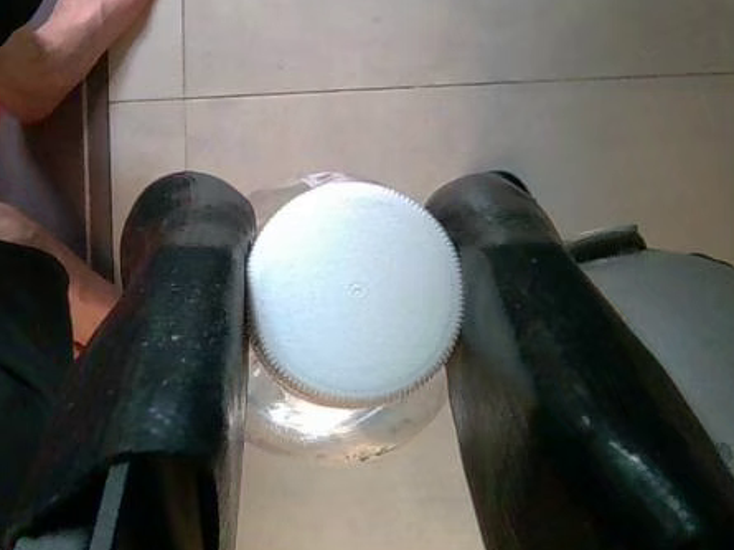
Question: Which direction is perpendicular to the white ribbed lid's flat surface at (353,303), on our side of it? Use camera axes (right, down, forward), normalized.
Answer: (0.13, -0.17, -0.98)

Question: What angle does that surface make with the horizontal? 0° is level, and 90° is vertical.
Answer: 22 deg

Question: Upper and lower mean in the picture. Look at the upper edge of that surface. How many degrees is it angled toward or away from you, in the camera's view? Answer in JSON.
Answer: {"direction": "away", "degrees": 8}

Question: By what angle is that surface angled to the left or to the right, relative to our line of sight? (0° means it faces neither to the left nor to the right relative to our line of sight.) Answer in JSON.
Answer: {"direction": "right", "degrees": 6}

